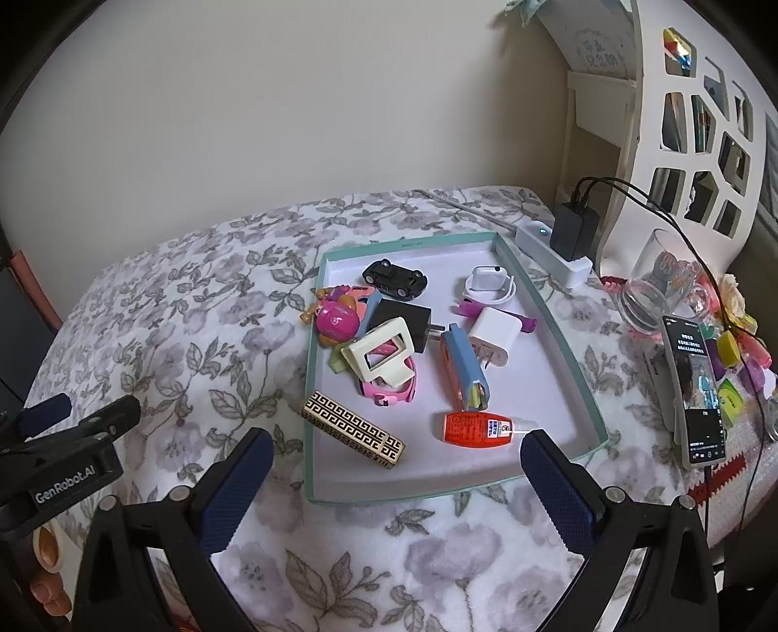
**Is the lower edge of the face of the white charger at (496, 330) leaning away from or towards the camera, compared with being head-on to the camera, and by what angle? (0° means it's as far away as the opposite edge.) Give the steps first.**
Normal (right, down, forward): [-0.08, -0.66, -0.74]
Result: towards by 40°

